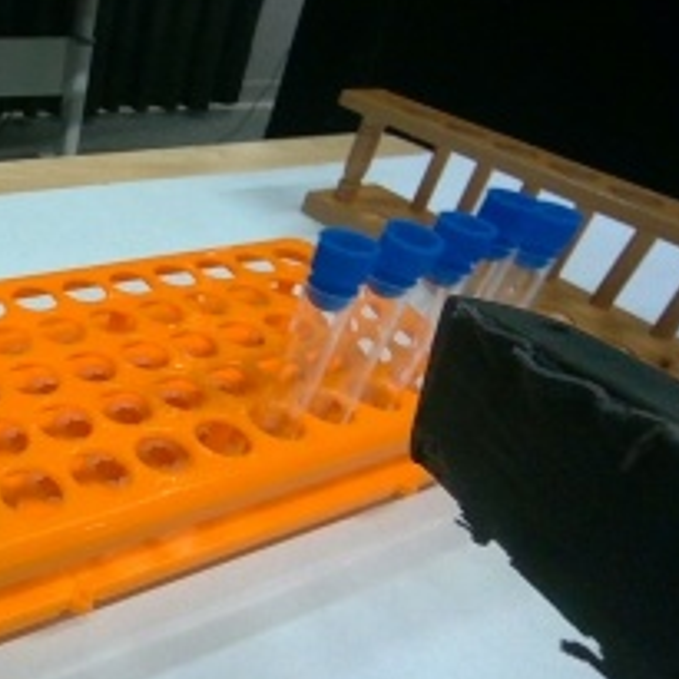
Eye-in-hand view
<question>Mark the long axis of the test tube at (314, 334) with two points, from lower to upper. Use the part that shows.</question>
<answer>(276, 435) and (354, 231)</answer>
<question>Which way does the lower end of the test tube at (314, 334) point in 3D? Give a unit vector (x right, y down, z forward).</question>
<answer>[-0.30, 0.78, 0.55]</answer>
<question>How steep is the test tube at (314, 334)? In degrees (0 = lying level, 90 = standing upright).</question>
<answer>86°</answer>
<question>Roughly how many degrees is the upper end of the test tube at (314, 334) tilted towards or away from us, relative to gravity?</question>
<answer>Towards by 4°</answer>
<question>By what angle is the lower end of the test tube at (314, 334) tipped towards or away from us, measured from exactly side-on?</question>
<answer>Away by 34°</answer>
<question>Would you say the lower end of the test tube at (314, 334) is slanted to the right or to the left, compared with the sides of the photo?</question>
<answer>Left</answer>
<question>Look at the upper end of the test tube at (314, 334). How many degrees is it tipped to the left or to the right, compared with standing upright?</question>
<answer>0°</answer>
